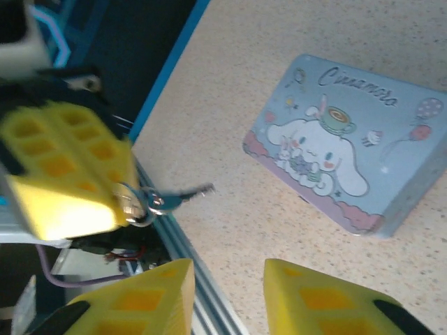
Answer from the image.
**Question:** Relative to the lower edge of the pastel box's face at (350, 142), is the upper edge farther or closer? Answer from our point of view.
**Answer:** farther

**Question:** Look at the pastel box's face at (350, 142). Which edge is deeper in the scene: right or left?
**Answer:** the left edge

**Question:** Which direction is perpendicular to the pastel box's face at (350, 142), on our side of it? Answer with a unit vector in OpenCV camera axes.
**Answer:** (-0.69, -0.25, -0.68)

